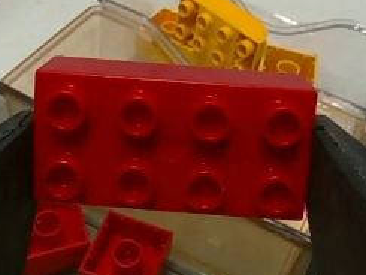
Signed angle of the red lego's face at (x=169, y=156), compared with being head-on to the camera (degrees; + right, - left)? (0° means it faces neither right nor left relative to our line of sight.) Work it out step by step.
Normal (right, down, forward): [-0.07, 0.23, -0.97]
Result: -6

